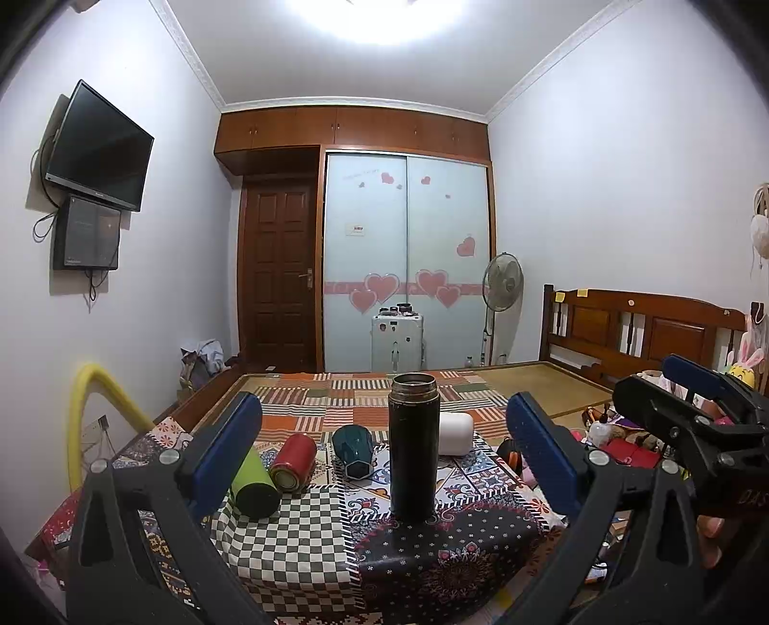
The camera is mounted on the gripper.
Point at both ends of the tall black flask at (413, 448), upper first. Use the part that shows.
(412, 372) and (414, 521)
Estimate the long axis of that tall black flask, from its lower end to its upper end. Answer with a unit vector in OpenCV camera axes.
(-0.04, -1.00, -0.04)
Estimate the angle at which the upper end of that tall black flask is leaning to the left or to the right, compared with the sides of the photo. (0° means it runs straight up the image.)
left by 1°
